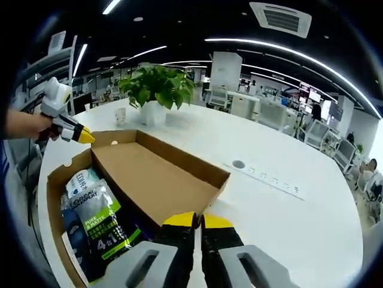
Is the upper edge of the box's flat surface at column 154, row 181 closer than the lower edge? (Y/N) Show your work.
Normal (right, down, forward): [0.21, -0.94, -0.29]
Result: N
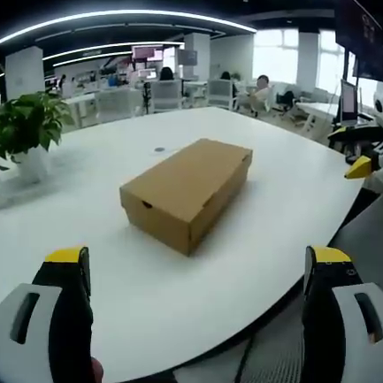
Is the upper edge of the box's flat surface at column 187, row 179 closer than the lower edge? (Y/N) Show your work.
Normal (right, down, forward): [0.00, -0.80, -0.60]
Result: N
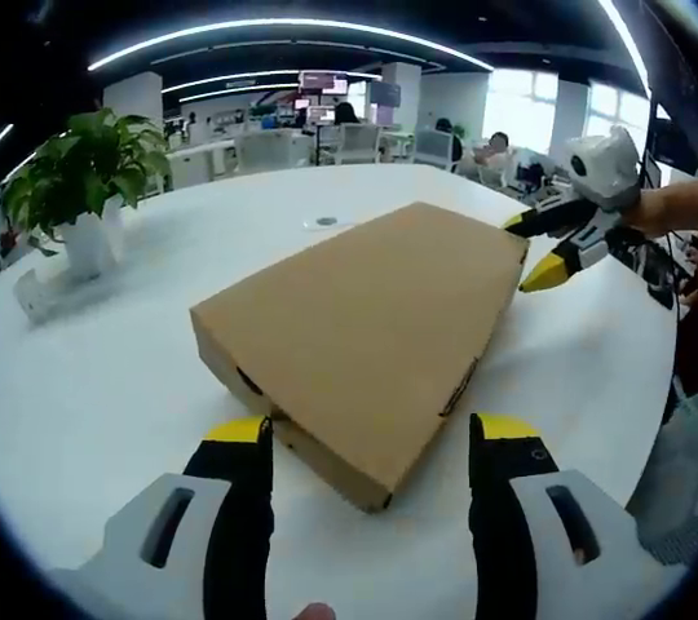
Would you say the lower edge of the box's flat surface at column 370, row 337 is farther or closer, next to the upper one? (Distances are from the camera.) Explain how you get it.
Normal (right, down, forward): [0.03, -0.76, -0.65]
Result: Closer
